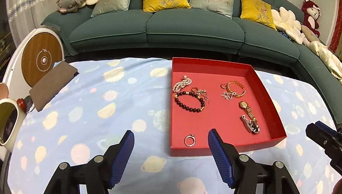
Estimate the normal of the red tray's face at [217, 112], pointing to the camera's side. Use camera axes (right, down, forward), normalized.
(0.02, -0.66, -0.75)
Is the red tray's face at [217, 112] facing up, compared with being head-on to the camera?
yes
